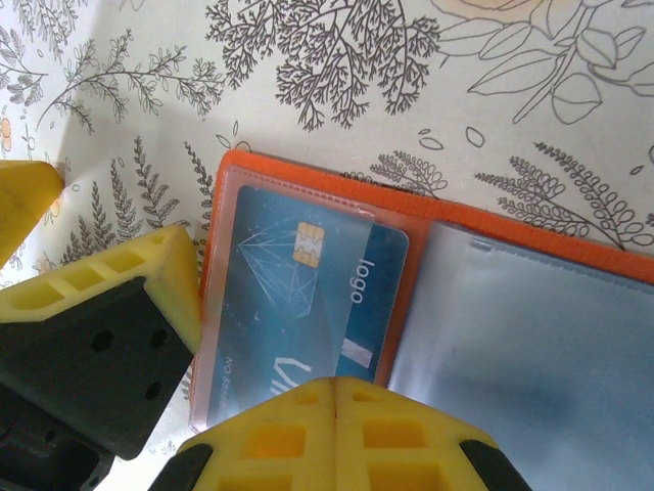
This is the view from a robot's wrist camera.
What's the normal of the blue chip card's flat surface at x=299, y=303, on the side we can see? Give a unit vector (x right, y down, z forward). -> (-0.51, 0.11, -0.86)
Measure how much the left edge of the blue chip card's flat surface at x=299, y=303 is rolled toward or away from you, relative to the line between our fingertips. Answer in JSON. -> {"direction": "away", "degrees": 30}
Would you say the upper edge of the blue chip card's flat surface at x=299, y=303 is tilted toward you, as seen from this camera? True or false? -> True
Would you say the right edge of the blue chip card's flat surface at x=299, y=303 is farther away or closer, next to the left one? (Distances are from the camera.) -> Closer
